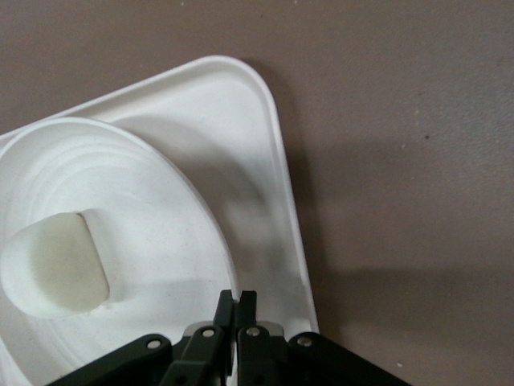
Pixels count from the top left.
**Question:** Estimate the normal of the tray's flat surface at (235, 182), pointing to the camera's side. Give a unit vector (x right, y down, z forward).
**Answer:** (-0.36, 0.12, -0.93)

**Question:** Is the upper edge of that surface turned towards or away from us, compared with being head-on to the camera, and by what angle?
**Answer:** Towards by 5°.

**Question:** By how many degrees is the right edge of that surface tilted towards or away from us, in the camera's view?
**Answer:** Towards by 25°.

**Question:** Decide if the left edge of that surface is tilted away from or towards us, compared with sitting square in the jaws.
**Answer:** Away.

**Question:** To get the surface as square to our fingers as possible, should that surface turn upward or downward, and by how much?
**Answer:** Turn it up by 1°.

